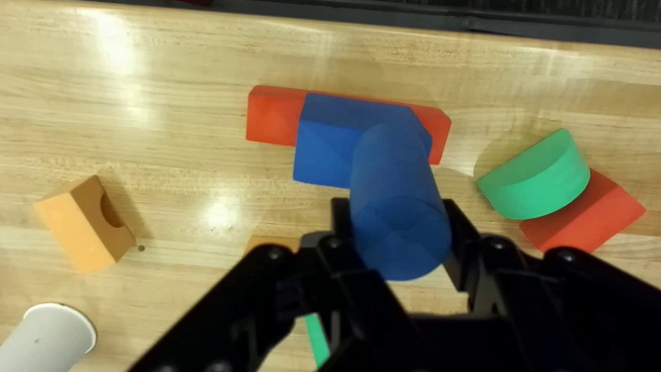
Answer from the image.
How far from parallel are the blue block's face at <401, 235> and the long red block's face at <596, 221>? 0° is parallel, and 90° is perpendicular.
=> 10 degrees.
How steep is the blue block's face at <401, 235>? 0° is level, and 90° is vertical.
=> 11 degrees.
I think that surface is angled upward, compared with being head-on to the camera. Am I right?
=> Nope.
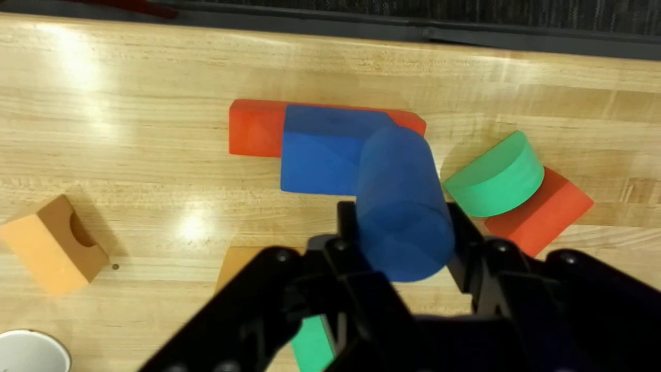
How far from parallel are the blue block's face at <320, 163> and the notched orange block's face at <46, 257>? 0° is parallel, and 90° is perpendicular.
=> 4 degrees.
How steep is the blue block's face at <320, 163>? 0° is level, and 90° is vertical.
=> 2 degrees.
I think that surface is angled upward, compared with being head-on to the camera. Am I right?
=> Nope.
